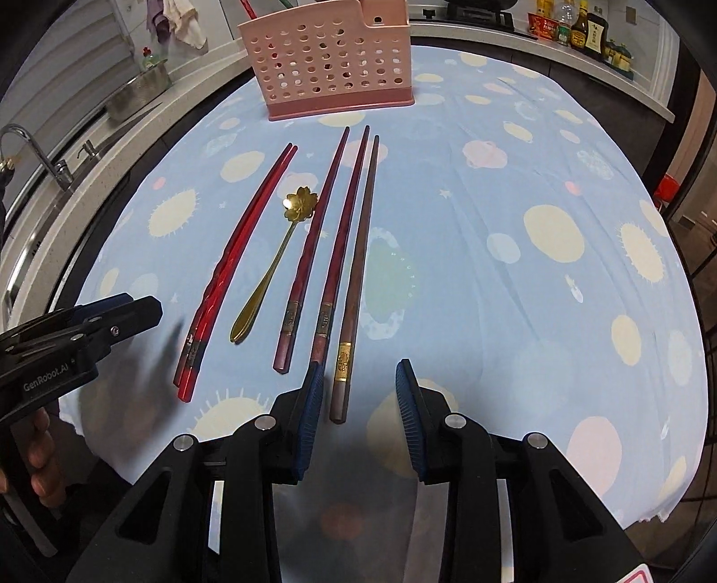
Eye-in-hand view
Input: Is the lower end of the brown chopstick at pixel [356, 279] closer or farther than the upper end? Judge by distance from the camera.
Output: Closer.
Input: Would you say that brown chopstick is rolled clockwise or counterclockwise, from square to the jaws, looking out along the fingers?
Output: CW.
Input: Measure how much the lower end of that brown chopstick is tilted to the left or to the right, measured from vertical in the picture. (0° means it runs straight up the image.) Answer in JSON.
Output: {"direction": "left", "degrees": 8}
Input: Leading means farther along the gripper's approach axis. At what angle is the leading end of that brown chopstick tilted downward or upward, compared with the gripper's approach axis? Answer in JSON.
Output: {"direction": "up", "degrees": 48}
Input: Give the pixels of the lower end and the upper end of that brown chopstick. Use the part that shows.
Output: [336, 423] and [377, 135]
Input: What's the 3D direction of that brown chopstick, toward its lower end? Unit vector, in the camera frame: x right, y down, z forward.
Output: [-0.12, 0.87, -0.48]
